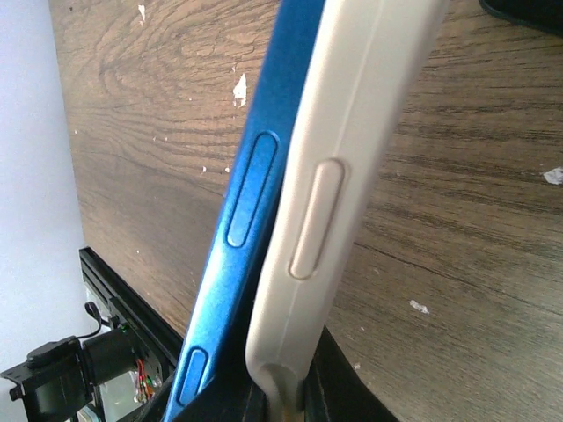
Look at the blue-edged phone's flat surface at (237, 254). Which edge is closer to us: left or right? right
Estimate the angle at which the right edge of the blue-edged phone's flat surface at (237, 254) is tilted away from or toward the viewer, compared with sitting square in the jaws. toward by 15°
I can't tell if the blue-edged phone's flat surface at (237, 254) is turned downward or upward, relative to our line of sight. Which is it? down
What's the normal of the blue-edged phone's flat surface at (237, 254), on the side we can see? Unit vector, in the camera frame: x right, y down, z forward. [-0.27, 0.24, -0.93]
